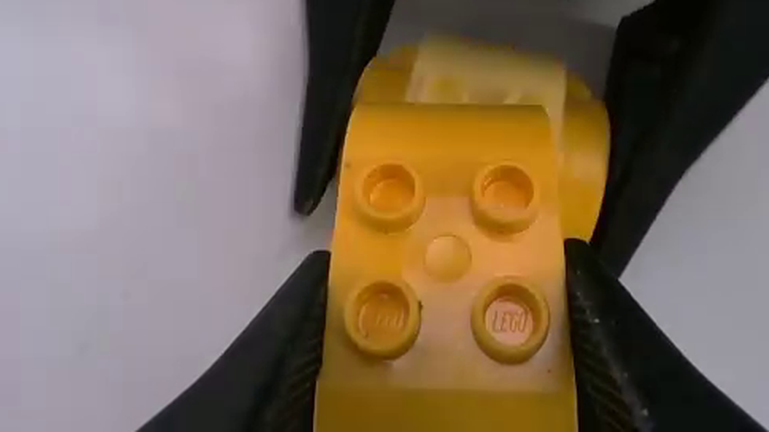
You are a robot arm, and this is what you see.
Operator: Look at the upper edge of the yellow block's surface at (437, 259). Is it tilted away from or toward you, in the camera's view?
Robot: away from me
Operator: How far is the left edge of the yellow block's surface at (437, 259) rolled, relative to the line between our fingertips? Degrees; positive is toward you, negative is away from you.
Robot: 0
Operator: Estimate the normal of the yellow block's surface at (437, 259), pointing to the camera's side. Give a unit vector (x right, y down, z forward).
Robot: x=-0.09, y=-0.30, z=-0.95
